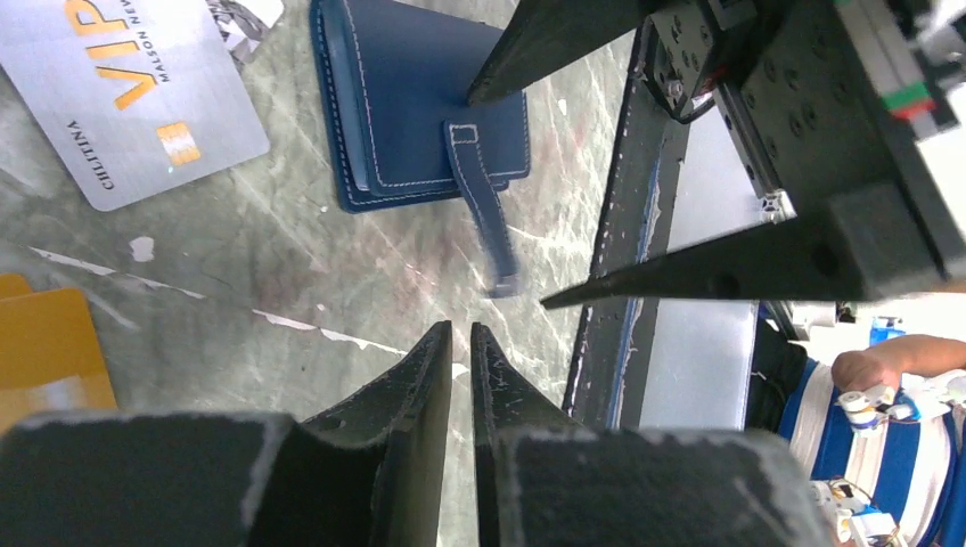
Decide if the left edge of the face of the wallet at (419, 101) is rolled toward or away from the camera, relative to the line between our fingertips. toward
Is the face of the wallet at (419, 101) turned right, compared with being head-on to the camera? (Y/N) Y
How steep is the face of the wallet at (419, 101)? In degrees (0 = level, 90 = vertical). 7 deg
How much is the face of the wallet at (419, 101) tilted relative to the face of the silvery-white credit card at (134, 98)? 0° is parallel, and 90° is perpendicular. 6 deg
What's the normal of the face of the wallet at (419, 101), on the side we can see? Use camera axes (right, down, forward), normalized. x=0.69, y=0.09, z=-0.72
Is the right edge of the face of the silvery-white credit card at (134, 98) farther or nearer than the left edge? farther
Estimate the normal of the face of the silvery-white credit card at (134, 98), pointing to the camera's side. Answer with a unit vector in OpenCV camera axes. x=0.76, y=0.04, z=-0.65
